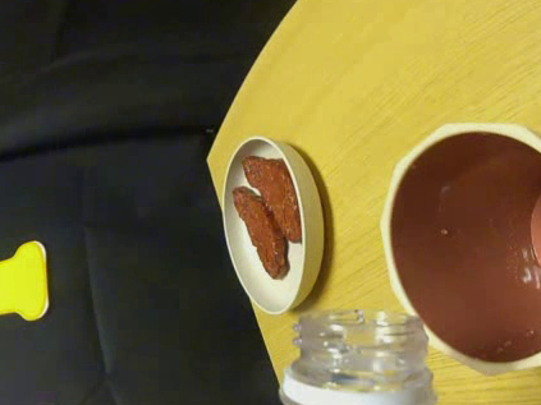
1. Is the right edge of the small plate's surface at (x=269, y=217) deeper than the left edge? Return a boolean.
False
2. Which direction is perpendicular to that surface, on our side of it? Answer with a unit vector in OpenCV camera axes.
(-0.88, 0.05, -0.46)
